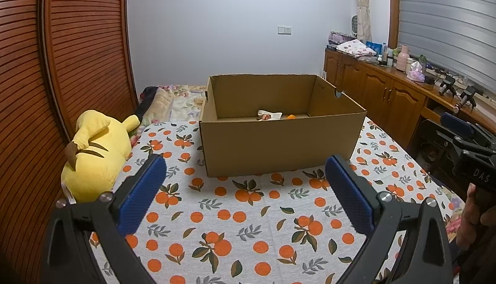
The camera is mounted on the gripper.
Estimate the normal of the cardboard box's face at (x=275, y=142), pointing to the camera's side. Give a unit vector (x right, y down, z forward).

x=0.13, y=0.63, z=-0.76

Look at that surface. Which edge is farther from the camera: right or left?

the right edge

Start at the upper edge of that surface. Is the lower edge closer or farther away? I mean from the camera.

farther away

